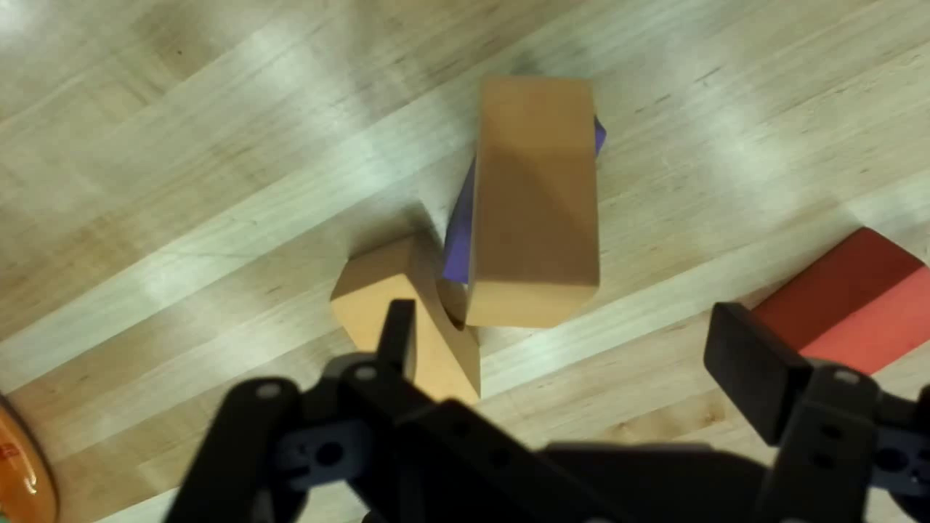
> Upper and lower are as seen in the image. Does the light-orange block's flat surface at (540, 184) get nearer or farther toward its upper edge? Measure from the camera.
farther
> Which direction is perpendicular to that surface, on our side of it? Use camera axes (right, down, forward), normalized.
(0.03, -0.29, -0.96)
